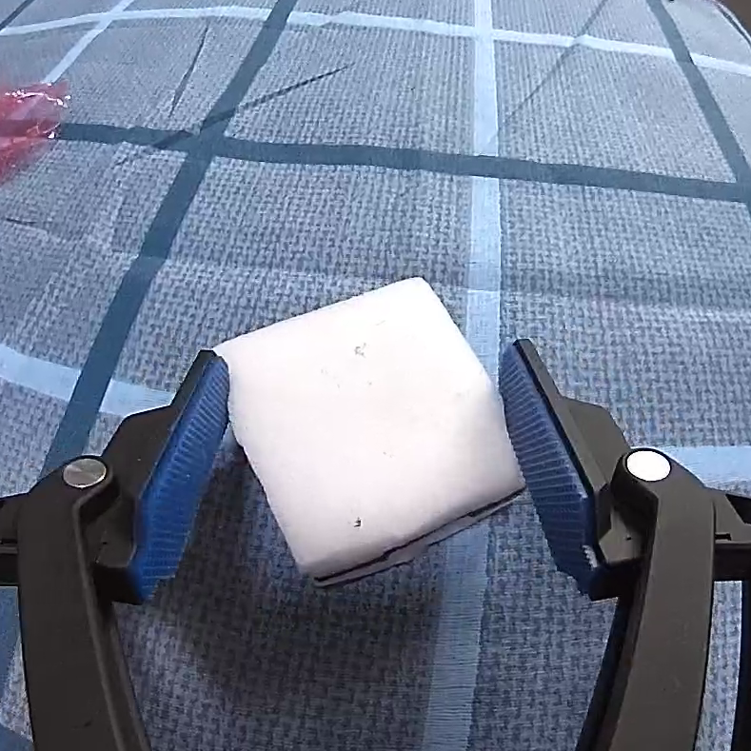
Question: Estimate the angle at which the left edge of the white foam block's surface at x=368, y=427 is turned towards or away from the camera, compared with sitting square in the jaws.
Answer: 3 deg away

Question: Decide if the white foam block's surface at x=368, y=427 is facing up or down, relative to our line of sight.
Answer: Up

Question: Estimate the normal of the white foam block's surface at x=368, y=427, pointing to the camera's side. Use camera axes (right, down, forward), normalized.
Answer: [-0.02, -0.46, -0.89]

